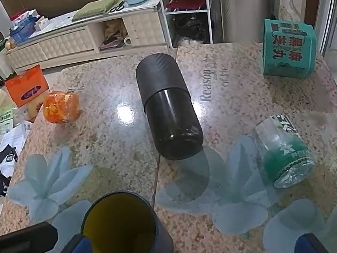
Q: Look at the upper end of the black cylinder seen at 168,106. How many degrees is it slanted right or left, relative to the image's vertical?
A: Left by 18 degrees.
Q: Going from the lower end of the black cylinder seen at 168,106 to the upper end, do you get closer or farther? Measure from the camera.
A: Farther.
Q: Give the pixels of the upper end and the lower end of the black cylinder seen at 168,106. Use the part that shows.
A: 151,54 and 185,158
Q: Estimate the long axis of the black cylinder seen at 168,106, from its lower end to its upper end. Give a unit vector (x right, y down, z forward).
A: [-0.26, -0.82, 0.51]
